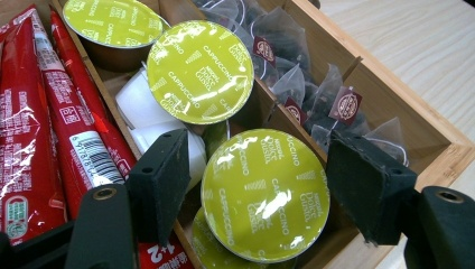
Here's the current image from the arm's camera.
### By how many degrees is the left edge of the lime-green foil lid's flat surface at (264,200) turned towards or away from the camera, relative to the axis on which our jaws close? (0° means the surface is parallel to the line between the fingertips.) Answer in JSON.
{"direction": "towards", "degrees": 1}

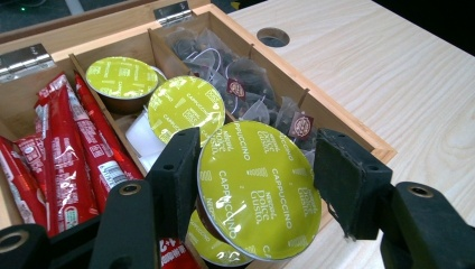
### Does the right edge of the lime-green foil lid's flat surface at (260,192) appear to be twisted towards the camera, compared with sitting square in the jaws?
no

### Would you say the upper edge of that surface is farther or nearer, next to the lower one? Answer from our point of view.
farther

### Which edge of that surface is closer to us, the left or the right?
left

